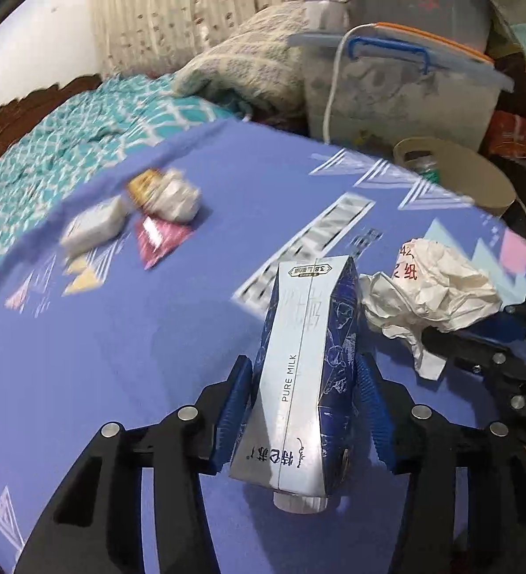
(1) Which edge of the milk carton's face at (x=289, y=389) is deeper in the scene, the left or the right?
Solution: left
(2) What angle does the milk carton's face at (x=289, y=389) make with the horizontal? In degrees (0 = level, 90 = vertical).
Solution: 15 deg
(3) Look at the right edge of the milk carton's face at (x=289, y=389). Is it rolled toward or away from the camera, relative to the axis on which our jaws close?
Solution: toward
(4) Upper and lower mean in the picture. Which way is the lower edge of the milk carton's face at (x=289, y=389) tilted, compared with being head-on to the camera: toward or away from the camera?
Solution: toward
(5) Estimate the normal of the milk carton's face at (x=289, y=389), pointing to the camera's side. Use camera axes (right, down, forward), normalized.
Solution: [-0.41, -0.61, -0.68]
